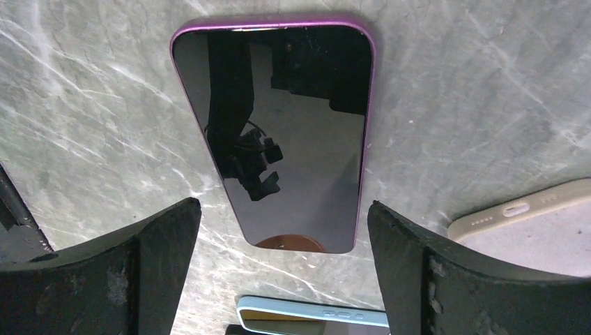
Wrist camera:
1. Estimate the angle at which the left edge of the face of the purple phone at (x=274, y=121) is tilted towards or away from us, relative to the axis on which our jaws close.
6° away
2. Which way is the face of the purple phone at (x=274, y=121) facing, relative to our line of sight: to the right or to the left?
left
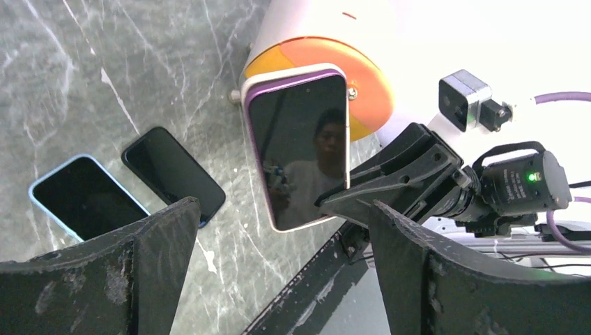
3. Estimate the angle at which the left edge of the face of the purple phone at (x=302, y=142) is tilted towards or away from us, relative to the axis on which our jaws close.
19° towards
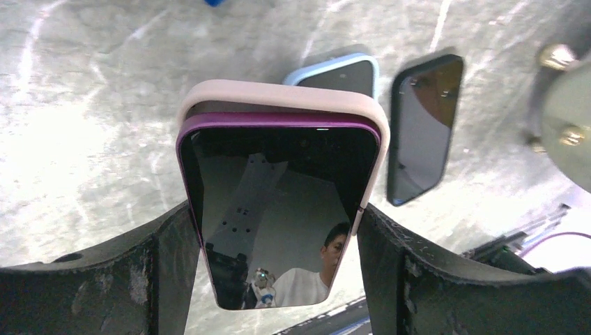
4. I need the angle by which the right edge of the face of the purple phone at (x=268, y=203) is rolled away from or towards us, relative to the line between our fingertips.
6° away
